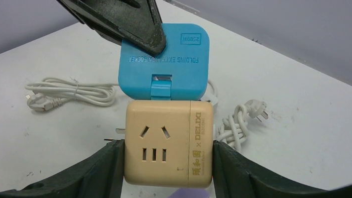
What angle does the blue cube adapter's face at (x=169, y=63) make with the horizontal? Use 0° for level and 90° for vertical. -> 34 degrees
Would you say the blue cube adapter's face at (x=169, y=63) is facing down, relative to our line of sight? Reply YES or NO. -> NO
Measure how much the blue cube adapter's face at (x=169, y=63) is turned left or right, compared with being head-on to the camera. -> Left by 6 degrees
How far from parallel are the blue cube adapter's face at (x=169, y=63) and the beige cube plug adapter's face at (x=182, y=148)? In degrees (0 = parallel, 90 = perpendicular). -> 1 degree
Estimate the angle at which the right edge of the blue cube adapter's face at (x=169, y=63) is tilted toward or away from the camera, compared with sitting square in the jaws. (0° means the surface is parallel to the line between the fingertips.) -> Toward by 5 degrees
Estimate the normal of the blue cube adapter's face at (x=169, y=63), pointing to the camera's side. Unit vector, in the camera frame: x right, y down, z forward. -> (-0.07, -0.19, -0.98)
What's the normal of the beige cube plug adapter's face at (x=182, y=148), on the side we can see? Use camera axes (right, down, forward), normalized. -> (-0.07, -0.17, -0.98)
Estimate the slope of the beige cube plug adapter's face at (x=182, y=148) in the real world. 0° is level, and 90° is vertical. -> 35 degrees
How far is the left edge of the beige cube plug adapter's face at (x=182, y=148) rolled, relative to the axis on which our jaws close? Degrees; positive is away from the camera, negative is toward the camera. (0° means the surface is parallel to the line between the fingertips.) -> 5
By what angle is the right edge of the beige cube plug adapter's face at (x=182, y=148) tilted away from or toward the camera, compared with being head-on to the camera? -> Toward by 2 degrees
